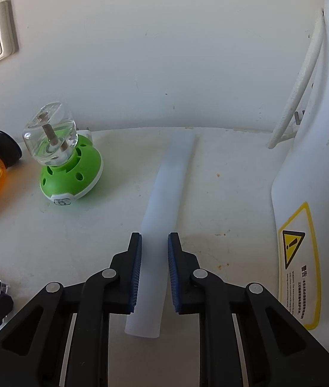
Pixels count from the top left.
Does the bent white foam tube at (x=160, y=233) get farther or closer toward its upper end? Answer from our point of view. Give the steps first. Ends: upper (x=178, y=128); lower (x=139, y=336)
Axis, lower to upper (right, down, forward): x=0.15, y=-0.82, z=0.55
Result: Farther.
